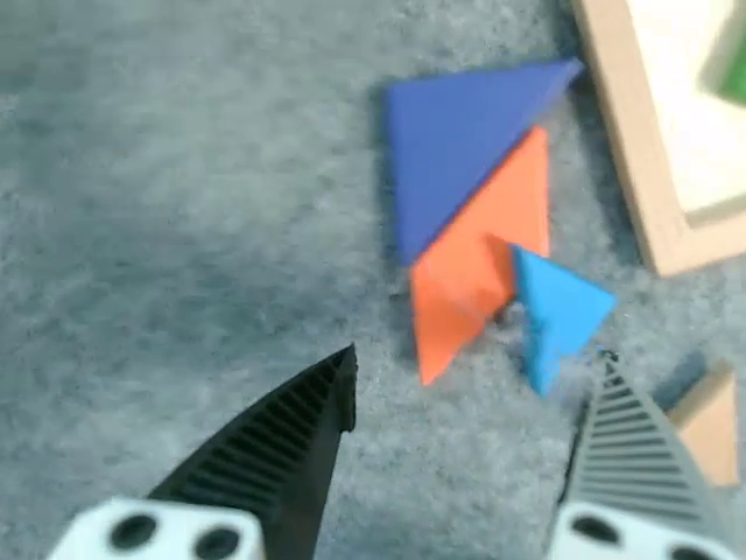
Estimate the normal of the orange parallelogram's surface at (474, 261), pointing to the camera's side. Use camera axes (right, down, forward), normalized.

[-0.14, 0.23, -0.96]

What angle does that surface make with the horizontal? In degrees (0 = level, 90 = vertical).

2 degrees

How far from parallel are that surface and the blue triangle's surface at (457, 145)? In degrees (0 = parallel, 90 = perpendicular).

3 degrees

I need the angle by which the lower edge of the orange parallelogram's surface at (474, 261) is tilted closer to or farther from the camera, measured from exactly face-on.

farther by 12 degrees

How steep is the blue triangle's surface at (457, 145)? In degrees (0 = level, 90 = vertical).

1 degree

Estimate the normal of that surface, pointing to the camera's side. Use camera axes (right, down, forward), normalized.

[-0.18, 0.20, -0.96]

